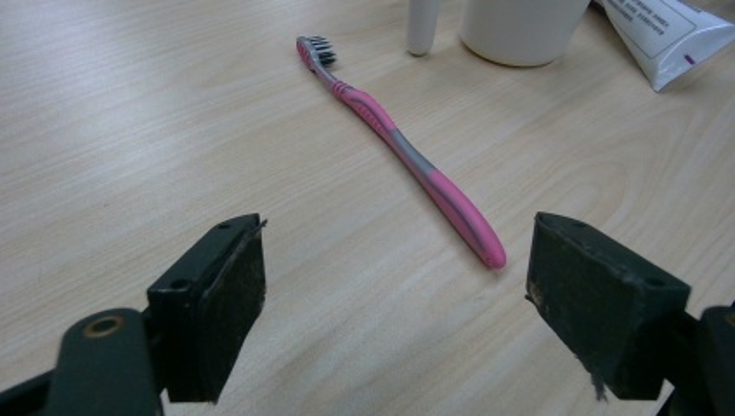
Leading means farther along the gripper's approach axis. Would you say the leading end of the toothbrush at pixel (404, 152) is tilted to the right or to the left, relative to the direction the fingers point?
left
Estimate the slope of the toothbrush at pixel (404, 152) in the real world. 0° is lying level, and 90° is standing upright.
1°
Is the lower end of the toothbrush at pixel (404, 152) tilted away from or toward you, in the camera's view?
toward
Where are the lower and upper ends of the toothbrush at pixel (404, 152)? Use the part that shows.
(510, 262) and (295, 40)
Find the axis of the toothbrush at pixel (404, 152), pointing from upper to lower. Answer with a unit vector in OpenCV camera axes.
[0.52, 0.67, -0.53]
